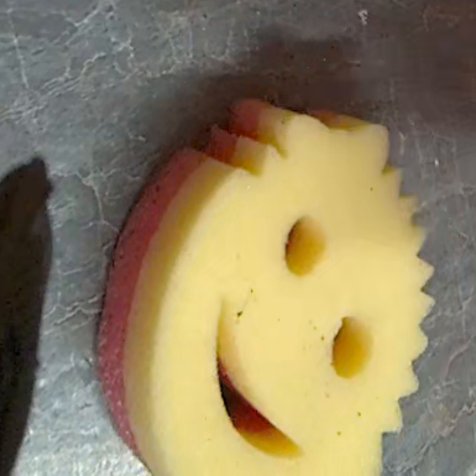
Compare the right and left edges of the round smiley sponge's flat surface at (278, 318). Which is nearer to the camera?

The left edge.

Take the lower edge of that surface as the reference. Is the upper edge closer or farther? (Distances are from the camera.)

Closer.

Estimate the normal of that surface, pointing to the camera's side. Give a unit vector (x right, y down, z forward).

x=0.50, y=0.25, z=-0.83

